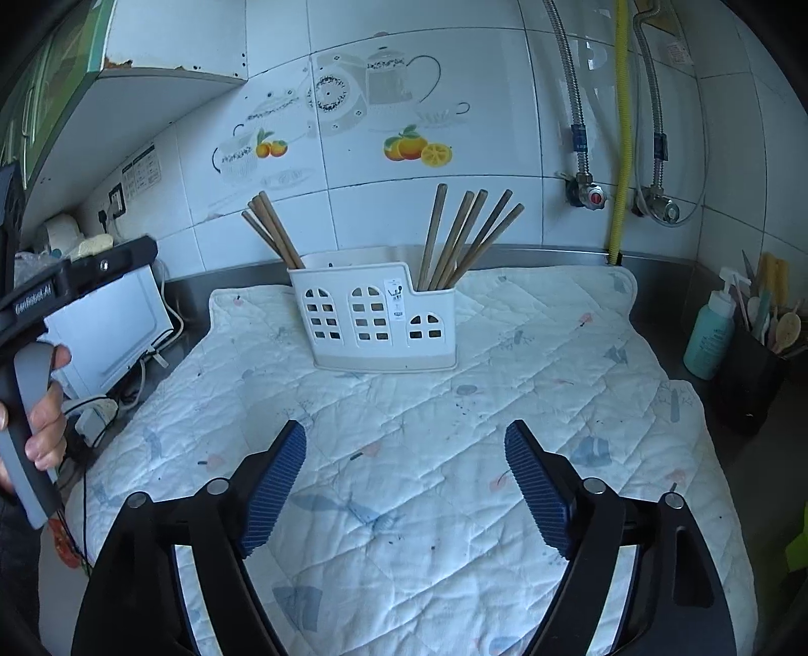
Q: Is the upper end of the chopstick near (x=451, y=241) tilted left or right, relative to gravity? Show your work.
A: Ends: upper (x=471, y=191); lower (x=430, y=291)
Axis, lower to upper (right, down, forward): x=0.16, y=-0.48, z=-0.86
Up: x=-0.11, y=-0.86, z=-0.49
Result: right
